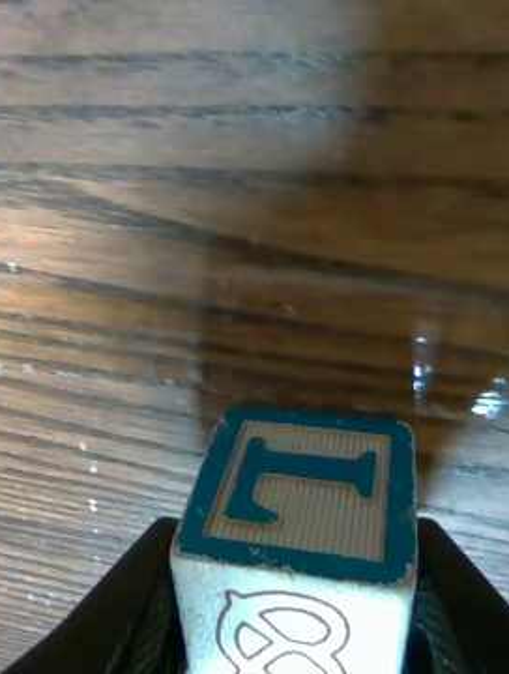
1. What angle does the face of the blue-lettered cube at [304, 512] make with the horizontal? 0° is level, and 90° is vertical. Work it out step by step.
Normal (right, down, forward): x=-0.03, y=-0.84, z=-0.54
Up: x=-0.22, y=0.51, z=-0.83
Result: 88°
